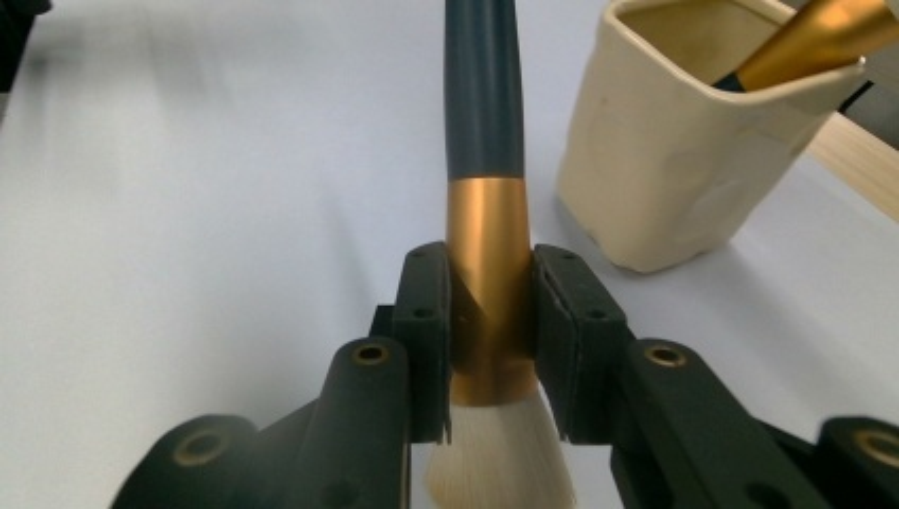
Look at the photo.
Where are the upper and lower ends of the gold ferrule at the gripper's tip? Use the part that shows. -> <486, 178> and <492, 406>
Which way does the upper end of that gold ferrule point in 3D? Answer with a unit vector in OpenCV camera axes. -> x=-0.03, y=-0.99, z=-0.12
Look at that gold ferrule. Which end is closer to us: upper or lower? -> The upper end
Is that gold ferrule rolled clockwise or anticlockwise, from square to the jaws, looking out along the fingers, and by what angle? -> Anticlockwise by 2 degrees
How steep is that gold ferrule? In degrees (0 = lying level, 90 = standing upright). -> 45 degrees
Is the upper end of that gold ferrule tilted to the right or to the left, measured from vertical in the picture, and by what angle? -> To the left by 1 degree
